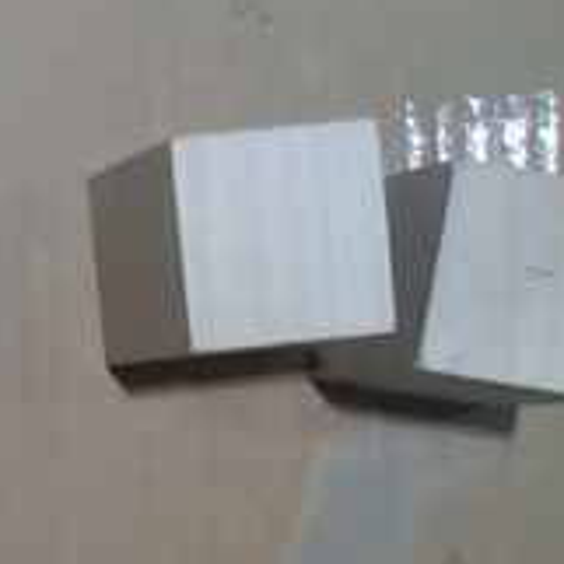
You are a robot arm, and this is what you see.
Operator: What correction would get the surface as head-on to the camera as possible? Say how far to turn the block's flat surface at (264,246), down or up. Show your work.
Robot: Normal (right, down, forward): x=0.50, y=-0.15, z=-0.85
Result: turn it 12° down
